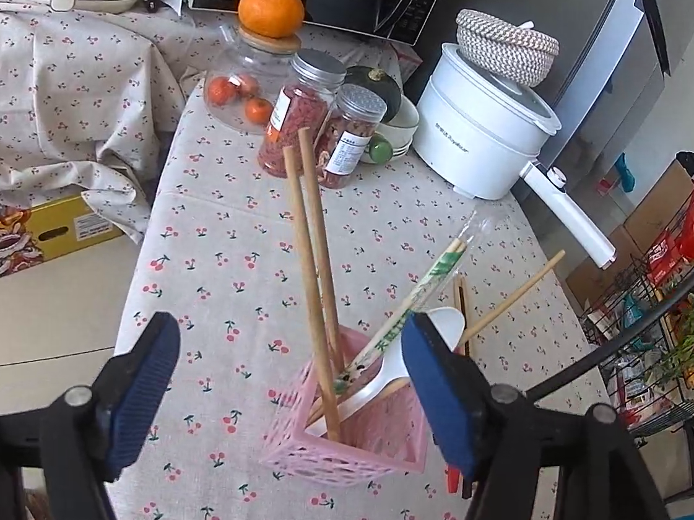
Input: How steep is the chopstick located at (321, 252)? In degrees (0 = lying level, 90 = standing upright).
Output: 53 degrees.
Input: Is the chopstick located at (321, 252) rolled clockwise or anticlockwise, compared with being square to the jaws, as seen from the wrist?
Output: Anticlockwise.
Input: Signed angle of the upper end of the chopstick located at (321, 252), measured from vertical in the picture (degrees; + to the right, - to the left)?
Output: -8
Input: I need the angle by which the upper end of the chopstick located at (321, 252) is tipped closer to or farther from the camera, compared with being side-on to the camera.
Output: 28 degrees closer to the camera.
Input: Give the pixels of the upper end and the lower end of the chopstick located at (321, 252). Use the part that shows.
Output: (302, 127) and (338, 376)
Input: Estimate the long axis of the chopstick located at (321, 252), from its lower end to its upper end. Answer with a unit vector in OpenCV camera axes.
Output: x=-0.11, y=-0.89, z=-0.44
